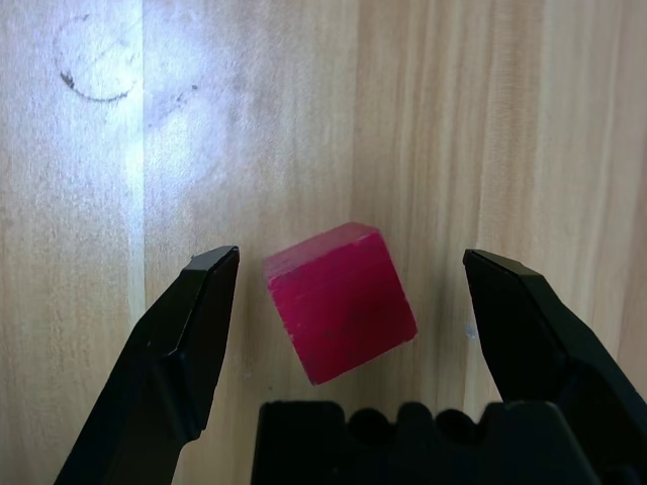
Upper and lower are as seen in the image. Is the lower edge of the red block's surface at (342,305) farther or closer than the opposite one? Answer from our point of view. Farther.
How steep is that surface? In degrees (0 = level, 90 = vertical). 1 degree.
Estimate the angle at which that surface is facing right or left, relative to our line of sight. Right by 13 degrees.
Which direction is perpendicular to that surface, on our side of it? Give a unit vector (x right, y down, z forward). [0.16, 0.12, -0.98]
